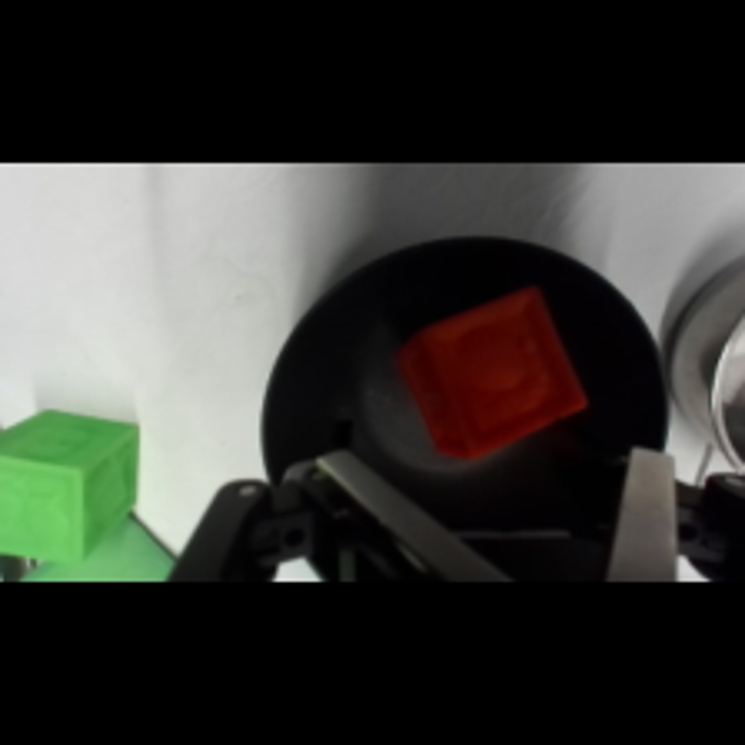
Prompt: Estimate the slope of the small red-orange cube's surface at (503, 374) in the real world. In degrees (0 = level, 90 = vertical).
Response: 12°.

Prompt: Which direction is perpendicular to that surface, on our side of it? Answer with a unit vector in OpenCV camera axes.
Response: x=0.06, y=0.06, z=-1.00

